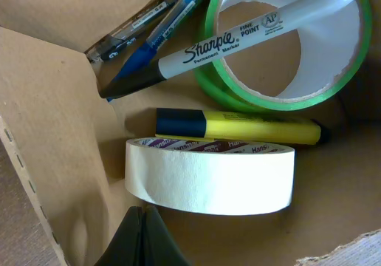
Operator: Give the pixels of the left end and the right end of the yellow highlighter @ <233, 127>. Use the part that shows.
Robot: <156, 120> and <329, 134>
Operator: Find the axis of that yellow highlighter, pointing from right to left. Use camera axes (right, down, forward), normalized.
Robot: [-0.98, -0.08, -0.18]
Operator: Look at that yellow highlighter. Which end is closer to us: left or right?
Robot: left
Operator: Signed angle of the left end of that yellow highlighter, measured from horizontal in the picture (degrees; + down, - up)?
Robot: -5
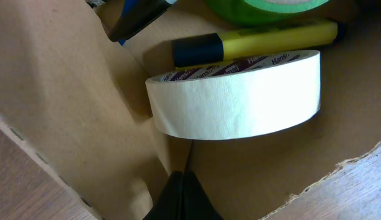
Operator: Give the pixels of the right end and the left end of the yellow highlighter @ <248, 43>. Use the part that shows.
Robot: <345, 27> and <173, 55>
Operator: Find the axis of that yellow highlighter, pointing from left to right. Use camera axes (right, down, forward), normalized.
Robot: [0.99, -0.14, -0.06]
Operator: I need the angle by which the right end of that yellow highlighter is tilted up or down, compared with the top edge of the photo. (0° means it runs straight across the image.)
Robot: up by 9 degrees
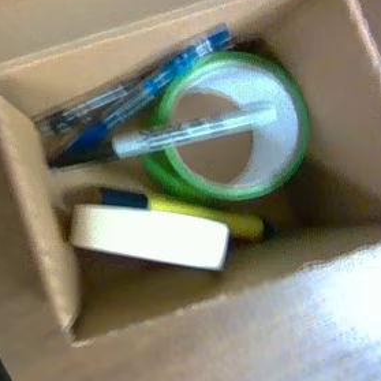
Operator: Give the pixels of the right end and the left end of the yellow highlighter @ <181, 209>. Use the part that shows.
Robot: <275, 229> and <99, 191>
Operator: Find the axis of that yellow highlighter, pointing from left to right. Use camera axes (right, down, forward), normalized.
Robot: [0.92, 0.23, 0.33]
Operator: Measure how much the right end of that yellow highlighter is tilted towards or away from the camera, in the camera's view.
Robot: away by 20 degrees
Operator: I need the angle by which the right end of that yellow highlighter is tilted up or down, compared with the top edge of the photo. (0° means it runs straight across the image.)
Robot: down by 12 degrees
